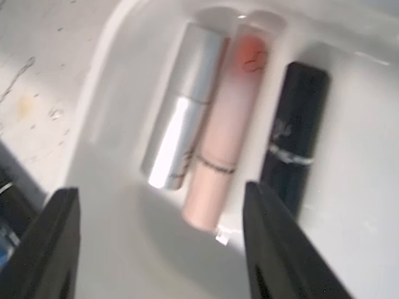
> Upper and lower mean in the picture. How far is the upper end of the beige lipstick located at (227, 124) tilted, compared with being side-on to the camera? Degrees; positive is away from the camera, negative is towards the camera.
-15
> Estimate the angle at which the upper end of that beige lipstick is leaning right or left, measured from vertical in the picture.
right by 16°
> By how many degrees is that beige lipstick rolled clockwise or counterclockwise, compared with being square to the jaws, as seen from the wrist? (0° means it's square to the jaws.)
clockwise by 19°
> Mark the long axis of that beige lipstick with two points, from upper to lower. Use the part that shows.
(255, 32) and (197, 228)
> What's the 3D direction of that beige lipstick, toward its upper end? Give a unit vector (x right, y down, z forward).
x=0.32, y=-0.89, z=-0.32
